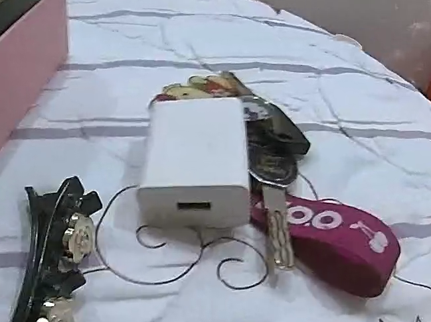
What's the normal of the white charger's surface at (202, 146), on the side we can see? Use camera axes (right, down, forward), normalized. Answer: [-0.03, -0.70, -0.71]
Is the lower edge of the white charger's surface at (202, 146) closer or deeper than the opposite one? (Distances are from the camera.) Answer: Closer
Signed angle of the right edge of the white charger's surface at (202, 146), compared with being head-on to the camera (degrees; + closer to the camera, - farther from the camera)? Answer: 5
